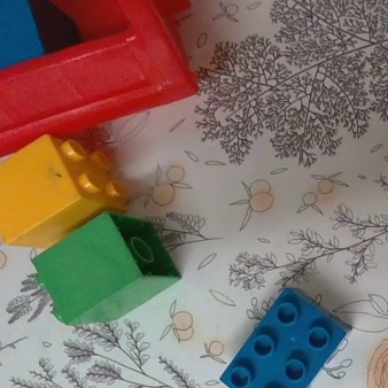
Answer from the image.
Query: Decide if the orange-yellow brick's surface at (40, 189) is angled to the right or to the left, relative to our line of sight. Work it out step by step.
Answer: Normal (right, down, forward): x=-0.43, y=-0.18, z=-0.88
Result: To the left
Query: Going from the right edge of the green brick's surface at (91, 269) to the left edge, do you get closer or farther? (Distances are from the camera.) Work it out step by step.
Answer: Normal (right, down, forward): x=-0.44, y=-0.19, z=-0.87
Result: Farther
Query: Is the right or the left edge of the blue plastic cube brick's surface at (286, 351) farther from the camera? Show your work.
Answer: Normal (right, down, forward): x=-0.44, y=-0.21, z=-0.87
Result: The left edge
